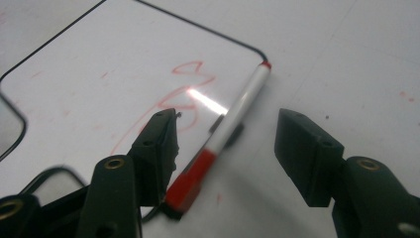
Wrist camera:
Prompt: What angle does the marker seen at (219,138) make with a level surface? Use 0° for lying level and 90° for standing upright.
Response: 2 degrees

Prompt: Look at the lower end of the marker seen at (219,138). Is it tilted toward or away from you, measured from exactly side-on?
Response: Toward

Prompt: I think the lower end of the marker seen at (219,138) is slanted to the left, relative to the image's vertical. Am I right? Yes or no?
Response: Yes

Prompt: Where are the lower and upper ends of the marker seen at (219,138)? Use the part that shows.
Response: (168,215) and (269,63)

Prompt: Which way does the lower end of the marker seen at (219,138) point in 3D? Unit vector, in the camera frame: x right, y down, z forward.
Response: [-0.54, 0.76, -0.37]

